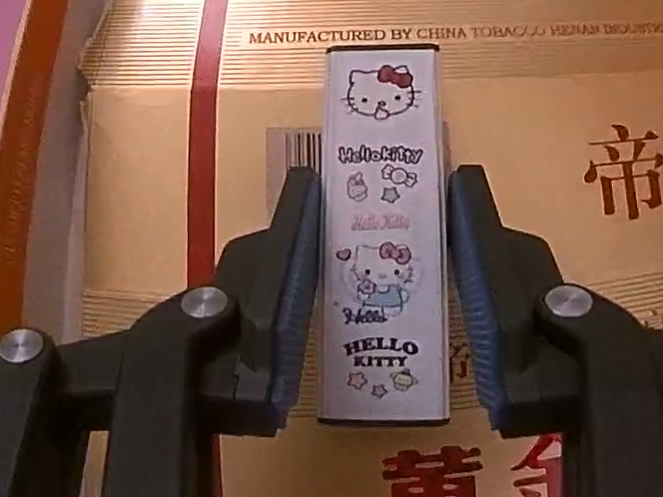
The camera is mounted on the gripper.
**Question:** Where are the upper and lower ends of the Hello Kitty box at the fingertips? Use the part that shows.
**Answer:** x=386, y=44 and x=385, y=426

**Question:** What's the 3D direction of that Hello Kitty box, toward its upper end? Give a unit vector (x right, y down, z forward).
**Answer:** [0.03, -0.99, 0.10]

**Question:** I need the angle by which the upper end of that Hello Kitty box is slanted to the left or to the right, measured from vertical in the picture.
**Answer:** 0°.

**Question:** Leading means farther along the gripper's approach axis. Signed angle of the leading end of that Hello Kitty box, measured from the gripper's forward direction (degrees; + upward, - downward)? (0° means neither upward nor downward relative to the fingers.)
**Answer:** 48

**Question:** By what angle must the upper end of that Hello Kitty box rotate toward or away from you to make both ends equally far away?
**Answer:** Turn it 8° toward me.

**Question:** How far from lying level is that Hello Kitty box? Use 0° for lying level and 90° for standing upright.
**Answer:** 5°.

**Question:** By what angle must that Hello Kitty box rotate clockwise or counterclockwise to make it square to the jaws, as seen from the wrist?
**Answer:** 0°.

